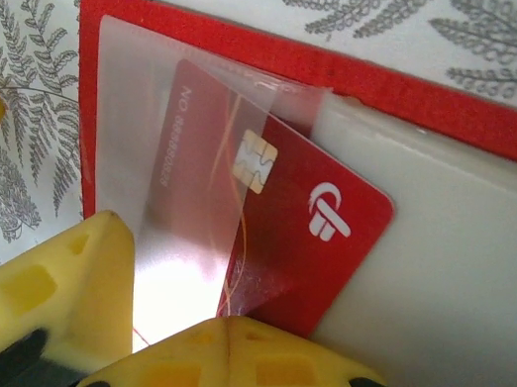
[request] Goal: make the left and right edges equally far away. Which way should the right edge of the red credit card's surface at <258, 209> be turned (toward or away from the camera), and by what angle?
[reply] turn it away from the camera by 39°
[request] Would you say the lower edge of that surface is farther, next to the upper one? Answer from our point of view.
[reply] yes
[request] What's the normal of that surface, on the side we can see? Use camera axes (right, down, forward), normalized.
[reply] [-0.60, 0.26, -0.76]
